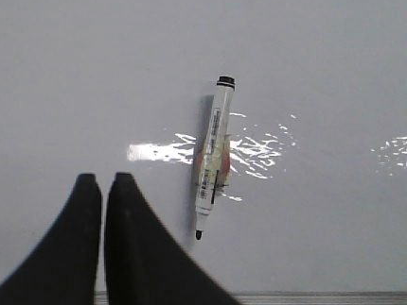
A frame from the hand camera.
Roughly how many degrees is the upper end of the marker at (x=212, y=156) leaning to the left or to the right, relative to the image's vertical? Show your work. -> Ends: upper (x=226, y=76); lower (x=198, y=239)
Result: 10 degrees right.
